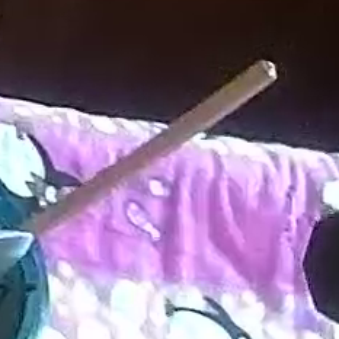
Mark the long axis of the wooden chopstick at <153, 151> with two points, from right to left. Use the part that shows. <274, 66> and <28, 233>
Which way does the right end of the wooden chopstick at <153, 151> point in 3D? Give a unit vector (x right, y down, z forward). x=0.78, y=-0.49, z=-0.39
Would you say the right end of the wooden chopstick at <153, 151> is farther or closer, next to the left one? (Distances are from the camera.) Closer.
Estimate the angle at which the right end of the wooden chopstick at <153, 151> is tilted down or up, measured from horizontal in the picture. 34° up.
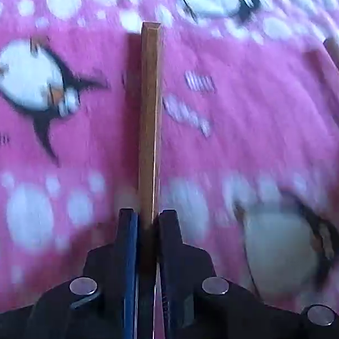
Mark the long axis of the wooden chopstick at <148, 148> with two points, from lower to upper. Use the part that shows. <146, 274> and <150, 23>
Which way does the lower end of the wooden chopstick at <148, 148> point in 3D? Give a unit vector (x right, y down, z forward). x=0.00, y=0.95, z=-0.31
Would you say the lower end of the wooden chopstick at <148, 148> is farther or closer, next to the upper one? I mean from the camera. Closer.
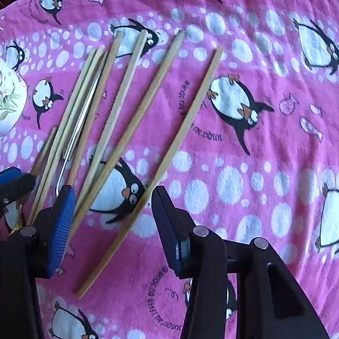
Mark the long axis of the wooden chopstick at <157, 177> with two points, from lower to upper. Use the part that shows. <76, 297> and <220, 47>
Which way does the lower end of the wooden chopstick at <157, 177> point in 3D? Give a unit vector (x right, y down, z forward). x=-0.49, y=0.87, z=-0.08
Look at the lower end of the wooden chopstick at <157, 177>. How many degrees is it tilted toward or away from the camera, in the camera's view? 1° toward the camera.
